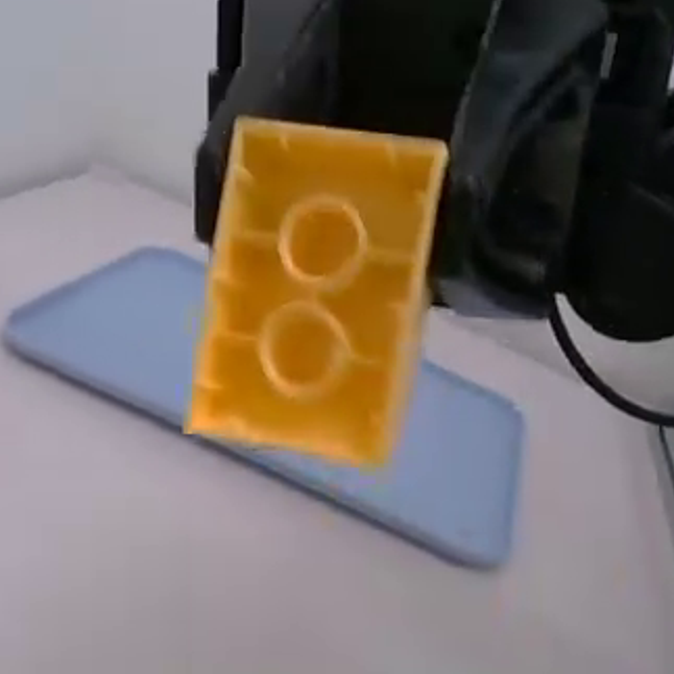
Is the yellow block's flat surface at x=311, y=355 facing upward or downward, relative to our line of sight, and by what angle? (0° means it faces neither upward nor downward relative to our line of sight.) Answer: 0 degrees
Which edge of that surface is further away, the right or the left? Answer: left
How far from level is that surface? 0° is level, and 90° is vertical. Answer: 72 degrees
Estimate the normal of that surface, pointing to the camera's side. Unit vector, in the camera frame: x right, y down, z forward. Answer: x=-0.20, y=-0.01, z=-0.98
